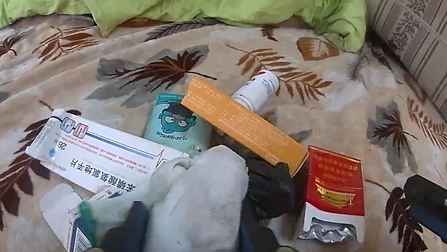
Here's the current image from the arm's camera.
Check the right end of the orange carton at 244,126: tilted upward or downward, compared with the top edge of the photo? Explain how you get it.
Ends: right 302,164; left 185,90
Result: Downward.
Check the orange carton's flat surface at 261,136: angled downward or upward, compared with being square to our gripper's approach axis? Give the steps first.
Normal (right, down, forward): [0.02, -0.16, -0.99]
Fingers: [-0.15, -0.18, 0.97]
Result: Upward.
